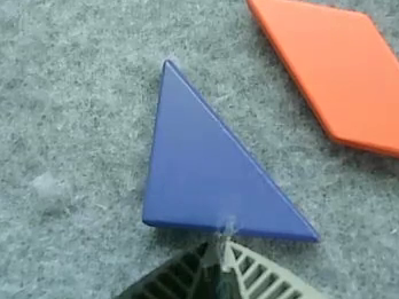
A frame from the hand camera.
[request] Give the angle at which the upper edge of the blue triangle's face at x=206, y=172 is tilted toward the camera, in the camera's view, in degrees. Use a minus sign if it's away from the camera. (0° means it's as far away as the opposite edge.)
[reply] -10
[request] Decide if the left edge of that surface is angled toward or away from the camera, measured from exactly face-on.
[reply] away from the camera
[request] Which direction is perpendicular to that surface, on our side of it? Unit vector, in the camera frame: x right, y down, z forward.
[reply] (-0.17, -0.22, -0.96)
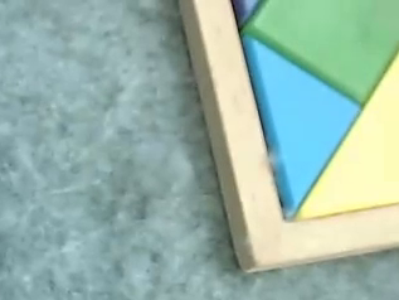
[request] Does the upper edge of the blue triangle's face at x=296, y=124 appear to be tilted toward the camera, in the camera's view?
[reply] no
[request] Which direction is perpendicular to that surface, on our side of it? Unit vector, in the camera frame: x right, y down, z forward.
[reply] (0.35, -0.36, -0.86)
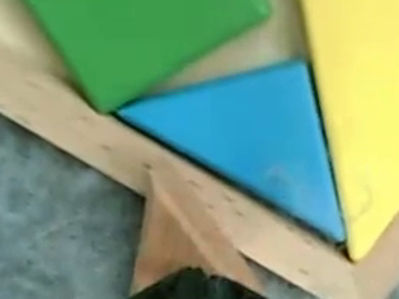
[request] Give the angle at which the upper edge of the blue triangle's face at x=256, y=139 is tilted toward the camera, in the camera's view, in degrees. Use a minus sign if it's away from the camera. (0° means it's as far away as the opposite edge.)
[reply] 18
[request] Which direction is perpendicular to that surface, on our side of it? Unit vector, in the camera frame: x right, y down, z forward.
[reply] (-0.06, 0.32, -0.95)
